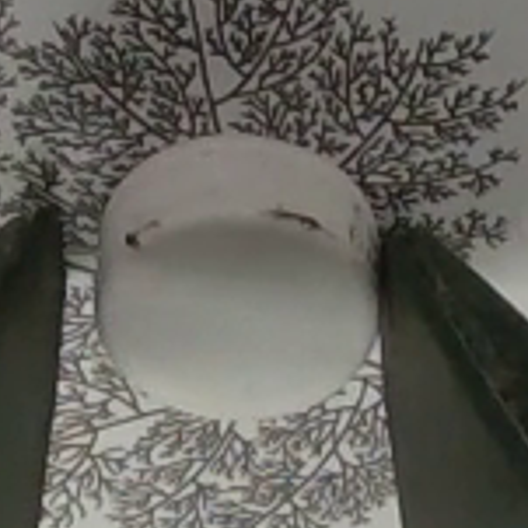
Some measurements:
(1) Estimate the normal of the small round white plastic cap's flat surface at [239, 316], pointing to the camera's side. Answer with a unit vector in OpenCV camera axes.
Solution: [0.05, 0.63, -0.78]
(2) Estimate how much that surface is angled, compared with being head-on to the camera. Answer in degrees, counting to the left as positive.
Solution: -3
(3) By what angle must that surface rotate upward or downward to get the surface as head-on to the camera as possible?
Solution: turn it up by 41 degrees
